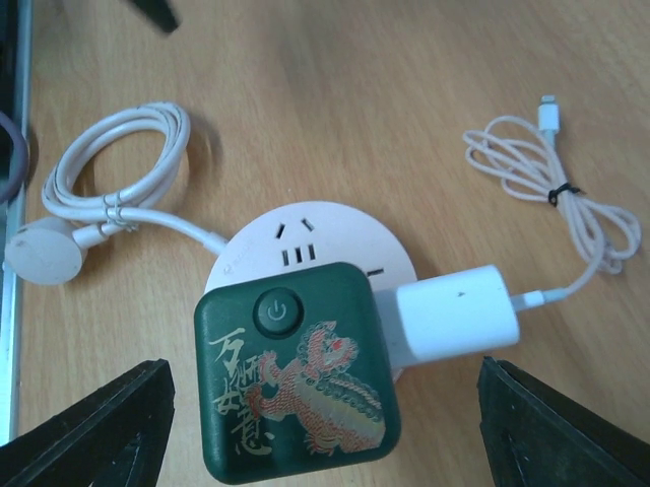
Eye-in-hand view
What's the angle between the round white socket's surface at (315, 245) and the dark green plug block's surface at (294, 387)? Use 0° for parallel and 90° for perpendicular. 3°
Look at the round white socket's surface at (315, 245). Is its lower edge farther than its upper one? Nope
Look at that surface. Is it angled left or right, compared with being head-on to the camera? Left
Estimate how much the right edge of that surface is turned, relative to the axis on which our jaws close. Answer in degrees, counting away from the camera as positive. -9
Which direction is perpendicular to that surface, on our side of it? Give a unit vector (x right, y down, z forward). (-0.16, -0.35, -0.92)
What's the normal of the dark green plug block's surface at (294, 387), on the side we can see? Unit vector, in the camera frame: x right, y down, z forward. (-0.12, -0.34, -0.93)
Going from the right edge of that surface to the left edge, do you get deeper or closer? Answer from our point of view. Deeper
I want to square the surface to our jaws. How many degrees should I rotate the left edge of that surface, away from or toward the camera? Turn it toward the camera by 7°
